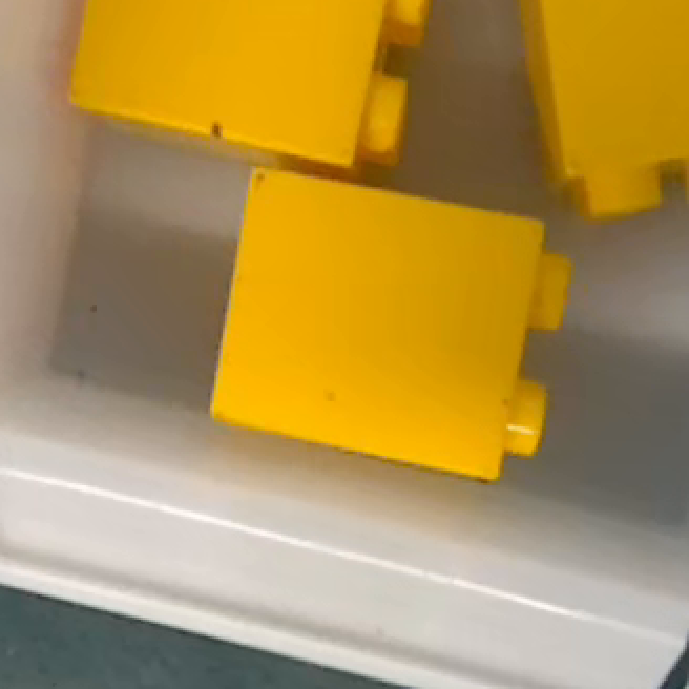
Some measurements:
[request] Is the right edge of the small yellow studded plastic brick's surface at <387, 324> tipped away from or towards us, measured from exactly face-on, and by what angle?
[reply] 1° towards.
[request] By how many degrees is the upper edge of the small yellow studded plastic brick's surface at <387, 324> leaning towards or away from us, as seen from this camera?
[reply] 1° away.
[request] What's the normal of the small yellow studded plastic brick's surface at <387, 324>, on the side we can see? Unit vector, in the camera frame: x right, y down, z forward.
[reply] x=-0.04, y=-0.01, z=-1.00
